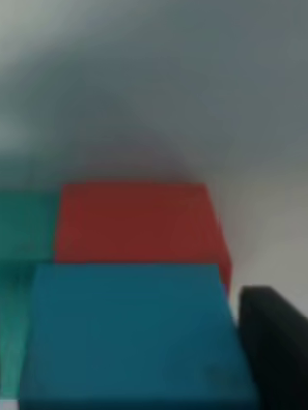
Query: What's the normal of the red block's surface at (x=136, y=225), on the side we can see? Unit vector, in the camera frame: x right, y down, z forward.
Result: x=0.04, y=-0.88, z=-0.47
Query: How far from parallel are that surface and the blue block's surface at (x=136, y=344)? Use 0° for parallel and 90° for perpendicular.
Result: 4°.
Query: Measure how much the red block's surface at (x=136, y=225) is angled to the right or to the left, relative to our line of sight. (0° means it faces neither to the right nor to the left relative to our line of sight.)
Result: 3° to the right.
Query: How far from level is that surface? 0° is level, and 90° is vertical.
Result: 83°.
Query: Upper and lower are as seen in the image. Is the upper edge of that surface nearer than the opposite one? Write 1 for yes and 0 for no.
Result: 0
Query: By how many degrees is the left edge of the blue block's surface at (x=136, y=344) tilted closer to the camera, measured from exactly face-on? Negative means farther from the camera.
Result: 6
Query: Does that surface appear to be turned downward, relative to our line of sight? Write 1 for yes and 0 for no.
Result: 0
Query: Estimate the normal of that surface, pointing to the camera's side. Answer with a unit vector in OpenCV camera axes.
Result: x=0.08, y=-0.85, z=-0.53
